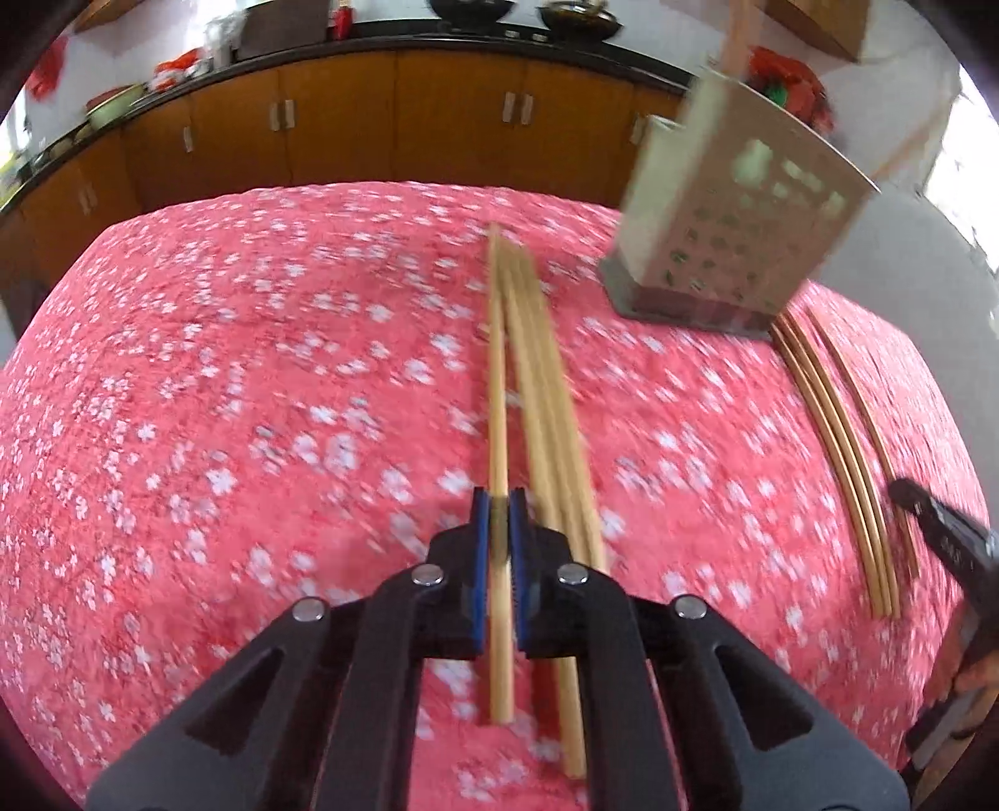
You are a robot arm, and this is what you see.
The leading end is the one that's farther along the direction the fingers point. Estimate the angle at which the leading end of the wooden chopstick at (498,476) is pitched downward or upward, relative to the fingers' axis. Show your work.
Ends: upper (494,225); lower (503,724)
Axis, lower to upper (right, down, forward): [-0.02, -0.82, 0.58]
Fingers: [-0.01, -0.26, 0.97]
Result: upward by 40°
